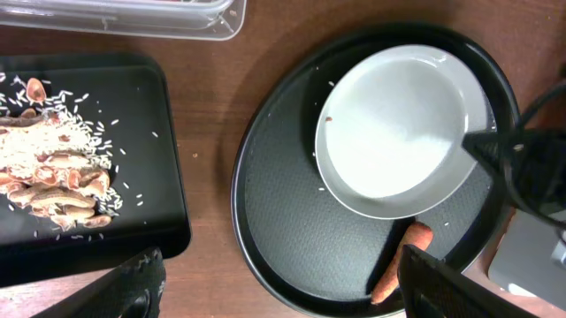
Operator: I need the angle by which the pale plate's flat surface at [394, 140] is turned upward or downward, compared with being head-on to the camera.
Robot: 16° down
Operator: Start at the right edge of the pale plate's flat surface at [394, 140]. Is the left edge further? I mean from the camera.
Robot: no
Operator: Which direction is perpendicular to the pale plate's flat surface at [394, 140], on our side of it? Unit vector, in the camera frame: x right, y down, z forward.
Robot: [0.22, 0.28, -0.93]
